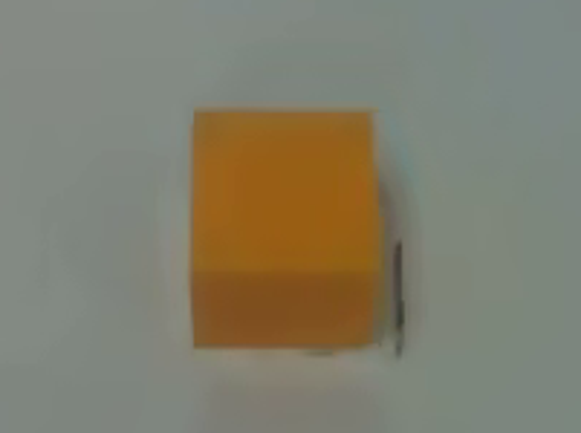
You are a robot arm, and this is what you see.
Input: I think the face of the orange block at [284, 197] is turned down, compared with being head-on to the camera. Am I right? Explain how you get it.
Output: Normal (right, down, forward): x=0.02, y=-0.49, z=-0.87
Result: No
